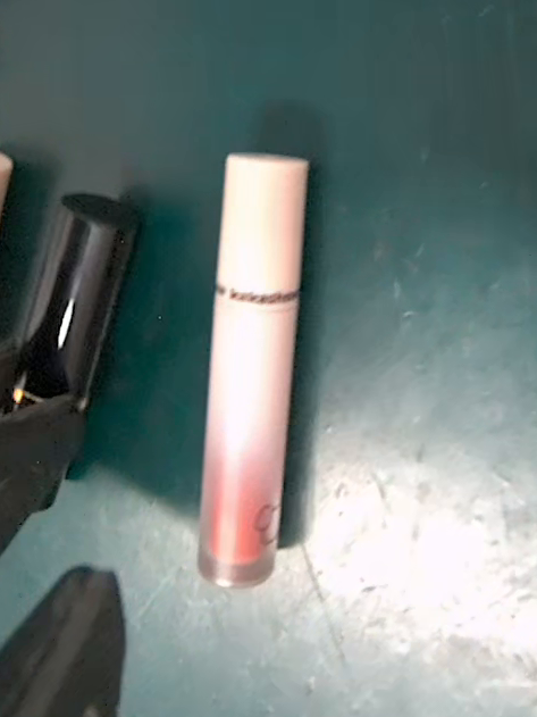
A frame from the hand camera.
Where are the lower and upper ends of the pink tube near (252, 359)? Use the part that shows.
(237, 586) and (265, 155)
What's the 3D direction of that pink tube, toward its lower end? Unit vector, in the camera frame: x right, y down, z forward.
x=-0.06, y=0.97, z=0.25
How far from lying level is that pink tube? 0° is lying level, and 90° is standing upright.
1°
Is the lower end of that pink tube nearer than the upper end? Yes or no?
no
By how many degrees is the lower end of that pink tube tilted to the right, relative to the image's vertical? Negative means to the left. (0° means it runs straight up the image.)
-4
